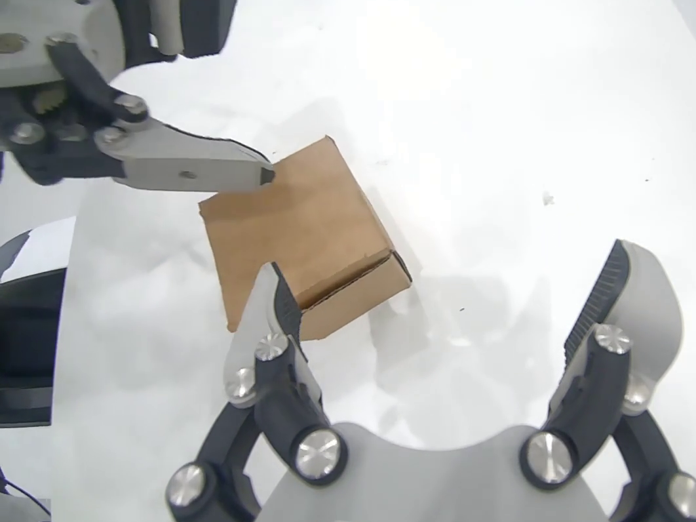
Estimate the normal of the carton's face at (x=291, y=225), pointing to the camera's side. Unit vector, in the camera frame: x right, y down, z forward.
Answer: (-0.34, -0.29, -0.90)
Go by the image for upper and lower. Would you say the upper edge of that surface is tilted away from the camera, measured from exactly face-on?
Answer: Yes
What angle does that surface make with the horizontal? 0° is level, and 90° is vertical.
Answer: 5°
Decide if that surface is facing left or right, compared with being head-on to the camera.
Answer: Left
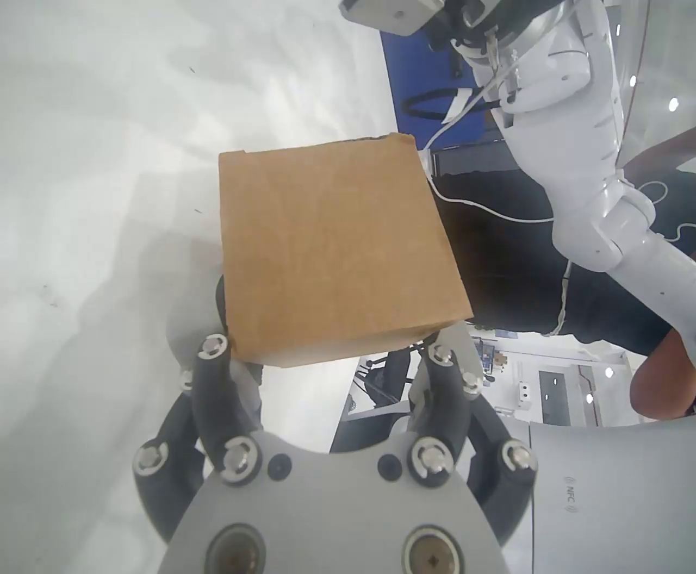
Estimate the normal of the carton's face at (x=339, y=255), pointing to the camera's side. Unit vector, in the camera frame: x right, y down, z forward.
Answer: (0.03, -0.30, -0.95)
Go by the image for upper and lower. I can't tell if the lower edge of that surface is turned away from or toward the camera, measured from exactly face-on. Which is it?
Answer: Toward
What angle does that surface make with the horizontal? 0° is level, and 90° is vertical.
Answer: 64°
